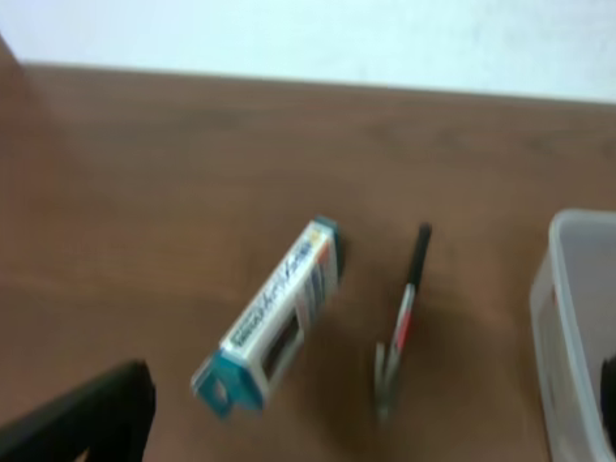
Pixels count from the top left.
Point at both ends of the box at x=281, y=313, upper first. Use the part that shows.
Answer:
x=335, y=224 and x=219, y=416
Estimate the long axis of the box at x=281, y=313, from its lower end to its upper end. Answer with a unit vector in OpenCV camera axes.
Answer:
[0.49, -0.77, 0.40]
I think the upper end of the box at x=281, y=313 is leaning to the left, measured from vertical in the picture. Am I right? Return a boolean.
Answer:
false
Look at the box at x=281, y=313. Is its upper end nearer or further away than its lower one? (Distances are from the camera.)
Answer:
further away
